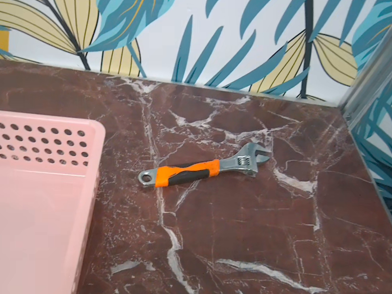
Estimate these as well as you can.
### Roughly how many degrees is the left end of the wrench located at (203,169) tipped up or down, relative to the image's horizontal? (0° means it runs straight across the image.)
11 degrees down

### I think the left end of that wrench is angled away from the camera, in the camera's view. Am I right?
no

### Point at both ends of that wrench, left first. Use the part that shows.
(139,182) and (271,156)

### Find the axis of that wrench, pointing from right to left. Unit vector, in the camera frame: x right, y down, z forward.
x=-0.90, y=0.13, z=-0.42

